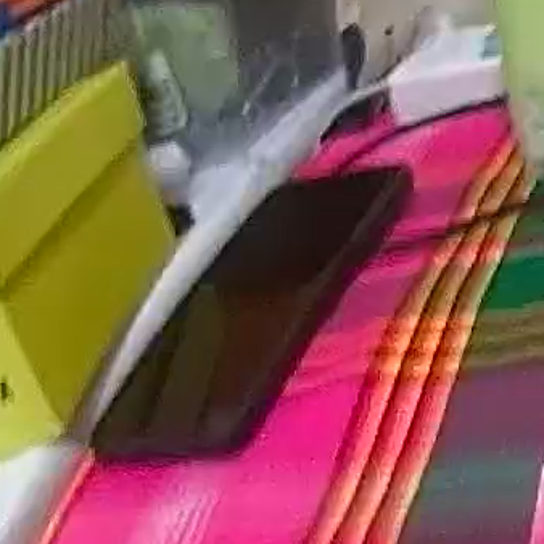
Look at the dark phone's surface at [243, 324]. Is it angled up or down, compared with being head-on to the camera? up
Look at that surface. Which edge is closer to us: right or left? right
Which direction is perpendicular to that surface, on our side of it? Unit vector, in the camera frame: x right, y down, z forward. (-0.40, -0.81, -0.42)
